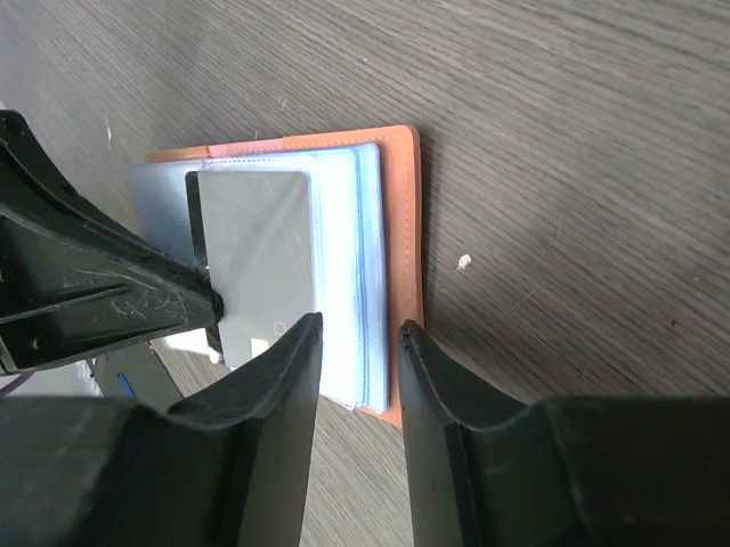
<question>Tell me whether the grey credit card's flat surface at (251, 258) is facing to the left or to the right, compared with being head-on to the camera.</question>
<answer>Left</answer>
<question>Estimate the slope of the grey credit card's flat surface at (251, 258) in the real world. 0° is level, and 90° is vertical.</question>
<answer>13 degrees</answer>
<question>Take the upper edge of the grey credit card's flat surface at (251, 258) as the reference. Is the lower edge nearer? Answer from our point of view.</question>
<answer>No</answer>
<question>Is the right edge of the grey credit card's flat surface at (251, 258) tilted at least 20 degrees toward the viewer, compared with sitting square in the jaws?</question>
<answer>Yes</answer>
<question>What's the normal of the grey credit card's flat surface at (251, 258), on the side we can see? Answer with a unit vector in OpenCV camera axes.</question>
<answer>[-0.49, 0.25, -0.83]</answer>
